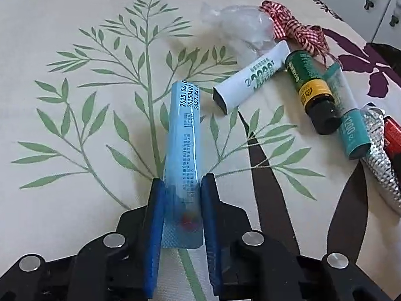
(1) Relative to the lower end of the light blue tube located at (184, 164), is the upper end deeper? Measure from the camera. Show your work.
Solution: Ends: upper (186, 80); lower (181, 248)
Axis, lower to upper (right, down, forward): x=0.00, y=-0.88, z=0.48
Result: yes
